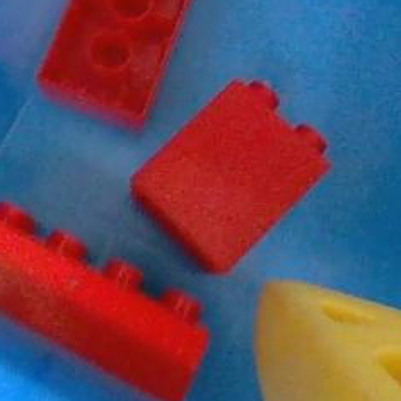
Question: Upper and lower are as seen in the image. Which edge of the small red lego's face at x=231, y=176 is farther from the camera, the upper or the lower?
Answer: Upper

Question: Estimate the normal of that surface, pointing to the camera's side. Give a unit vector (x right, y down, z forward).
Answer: x=0.13, y=-0.13, z=-0.98

